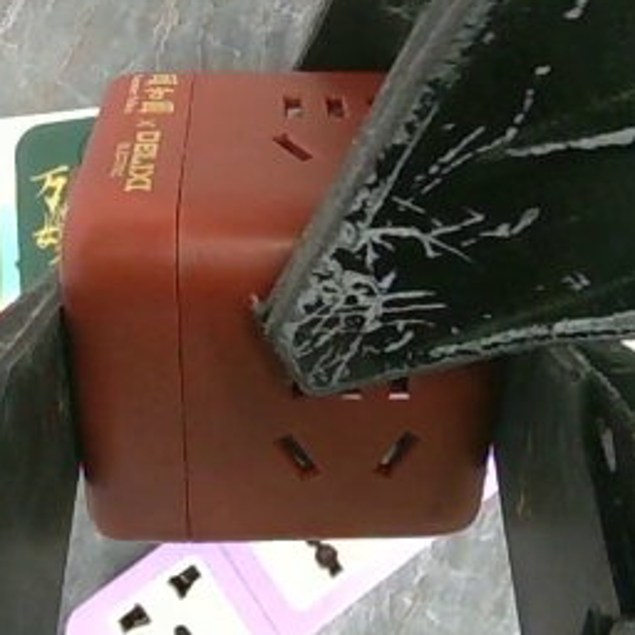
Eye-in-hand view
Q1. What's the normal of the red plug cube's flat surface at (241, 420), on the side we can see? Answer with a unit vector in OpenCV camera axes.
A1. [0.08, 0.58, -0.81]

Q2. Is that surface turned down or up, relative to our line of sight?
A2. down

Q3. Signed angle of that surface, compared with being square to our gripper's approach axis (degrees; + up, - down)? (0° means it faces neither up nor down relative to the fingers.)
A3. 23

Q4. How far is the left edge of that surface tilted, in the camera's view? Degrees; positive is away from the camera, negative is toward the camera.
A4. -2

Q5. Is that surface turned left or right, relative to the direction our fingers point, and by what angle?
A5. 5 degrees right

